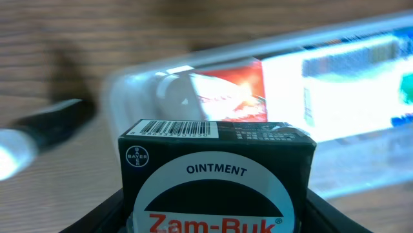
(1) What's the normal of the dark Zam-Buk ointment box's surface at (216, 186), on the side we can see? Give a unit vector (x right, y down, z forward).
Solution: (-0.01, 0.19, -0.98)
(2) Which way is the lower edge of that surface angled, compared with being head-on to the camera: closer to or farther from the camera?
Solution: farther
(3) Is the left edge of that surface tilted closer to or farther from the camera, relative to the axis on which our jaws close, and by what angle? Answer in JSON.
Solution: {"direction": "none", "degrees": 0}
